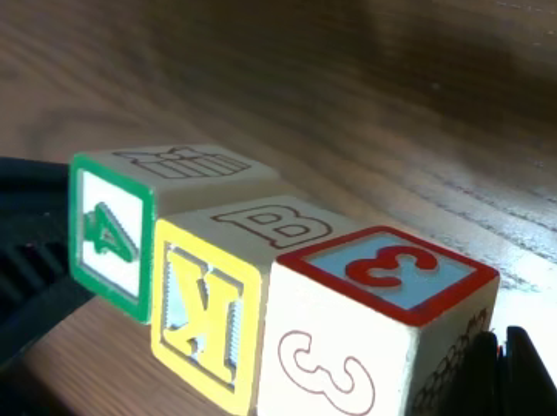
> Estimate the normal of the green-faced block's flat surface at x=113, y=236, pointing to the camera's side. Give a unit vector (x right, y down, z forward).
[-0.70, 0.10, -0.71]
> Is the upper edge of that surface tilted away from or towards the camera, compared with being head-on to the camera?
Towards
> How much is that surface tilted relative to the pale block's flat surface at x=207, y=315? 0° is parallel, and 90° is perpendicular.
6°
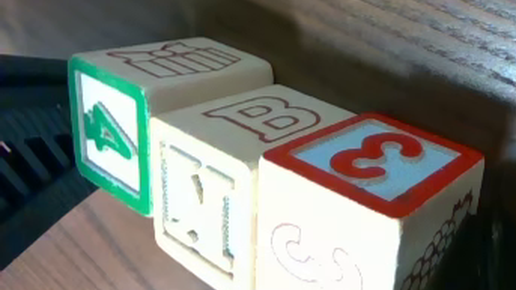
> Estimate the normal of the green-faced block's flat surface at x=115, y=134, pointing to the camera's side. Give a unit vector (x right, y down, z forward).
[-0.75, 0.27, -0.61]
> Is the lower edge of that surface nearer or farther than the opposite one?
Farther
